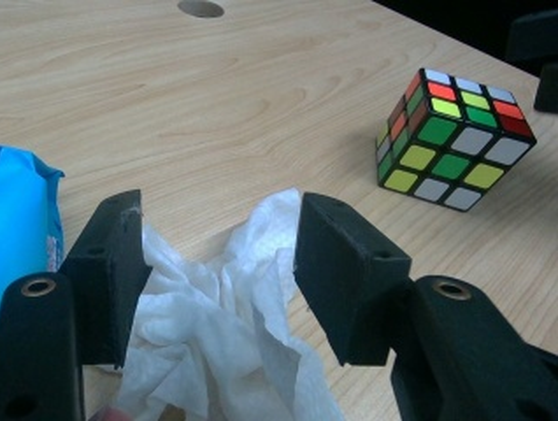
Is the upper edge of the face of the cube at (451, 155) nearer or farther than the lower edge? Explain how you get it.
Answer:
Normal (right, down, forward): x=-0.15, y=0.67, z=-0.72
Result: Nearer.
